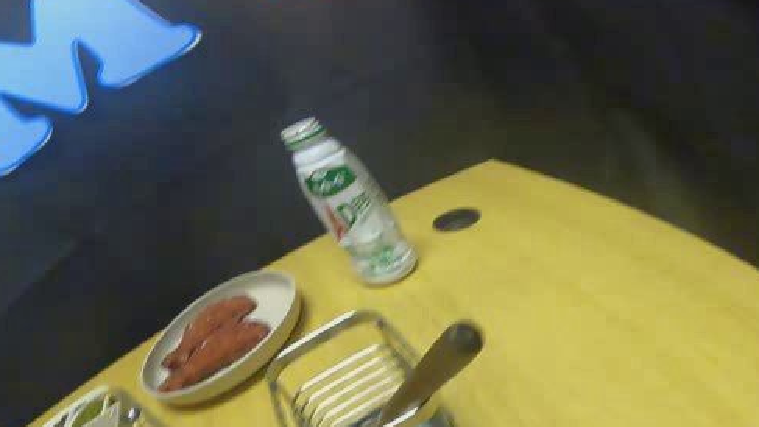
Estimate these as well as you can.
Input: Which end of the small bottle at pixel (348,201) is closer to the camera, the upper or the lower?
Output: upper
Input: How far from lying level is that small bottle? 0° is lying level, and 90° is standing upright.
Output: 84°
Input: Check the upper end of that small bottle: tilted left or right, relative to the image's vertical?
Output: left
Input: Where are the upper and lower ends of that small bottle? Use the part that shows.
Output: (298,122) and (394,282)
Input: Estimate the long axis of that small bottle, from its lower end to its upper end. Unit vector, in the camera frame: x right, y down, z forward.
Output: (-0.38, -0.88, -0.29)
